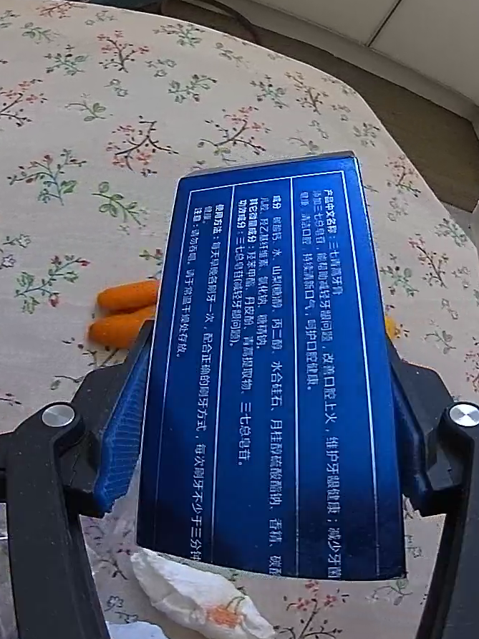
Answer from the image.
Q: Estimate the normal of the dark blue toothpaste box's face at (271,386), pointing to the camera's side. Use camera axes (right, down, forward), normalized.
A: [-0.29, -0.40, -0.87]
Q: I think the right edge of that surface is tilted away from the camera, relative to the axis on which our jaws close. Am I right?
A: No.
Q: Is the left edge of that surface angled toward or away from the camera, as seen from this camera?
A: Away from the camera.
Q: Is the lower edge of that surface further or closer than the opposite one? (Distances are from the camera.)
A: Closer.
